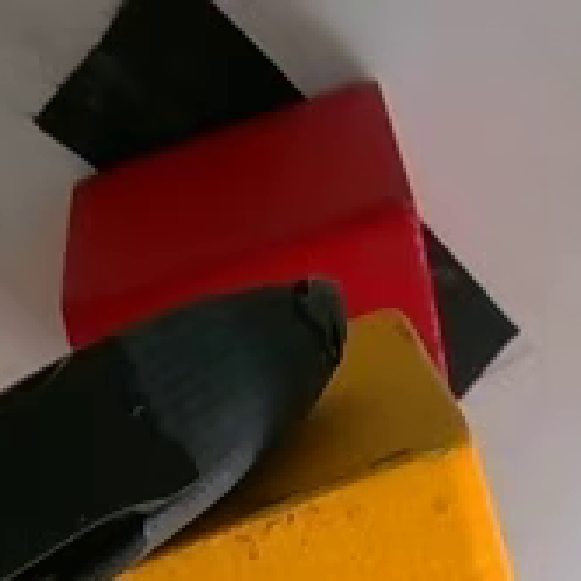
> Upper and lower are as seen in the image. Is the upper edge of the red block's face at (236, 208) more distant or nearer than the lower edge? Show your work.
Normal (right, down, forward): (-0.24, -0.87, -0.44)
Result: more distant
